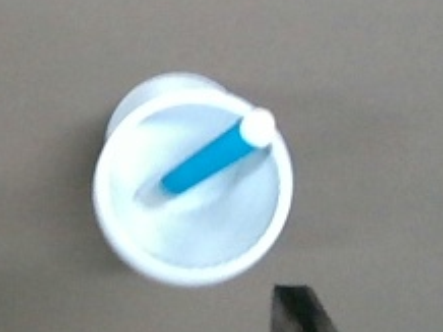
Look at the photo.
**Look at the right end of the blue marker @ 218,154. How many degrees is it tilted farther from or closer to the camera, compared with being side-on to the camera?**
52° closer

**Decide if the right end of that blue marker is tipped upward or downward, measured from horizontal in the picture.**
Up

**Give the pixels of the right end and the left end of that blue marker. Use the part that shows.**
274,118 and 162,190

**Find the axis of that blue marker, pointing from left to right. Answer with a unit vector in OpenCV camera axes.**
[0.53, -0.33, -0.79]

